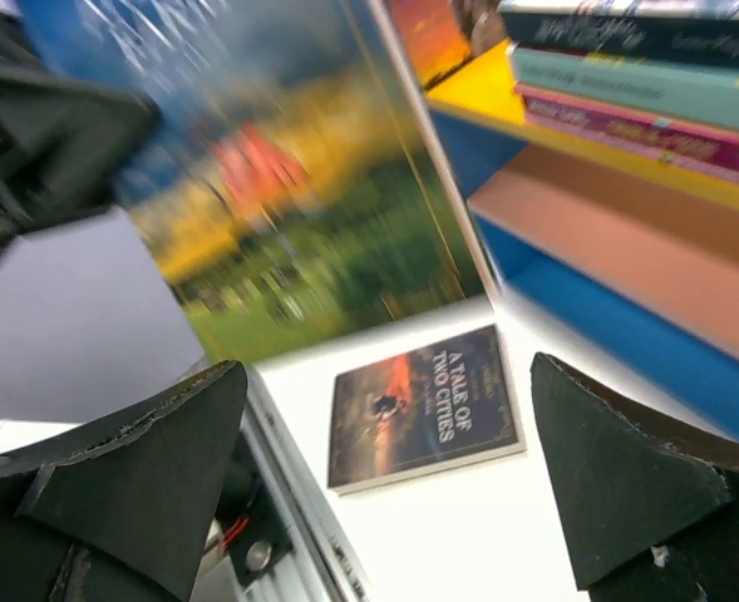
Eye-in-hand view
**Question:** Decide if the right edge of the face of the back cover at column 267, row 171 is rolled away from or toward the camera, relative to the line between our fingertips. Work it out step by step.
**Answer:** Normal (right, down, forward): (-0.39, 0.40, -0.83)
Line between the fingertips: (1.00, -0.01, -0.08)
Result: Toward

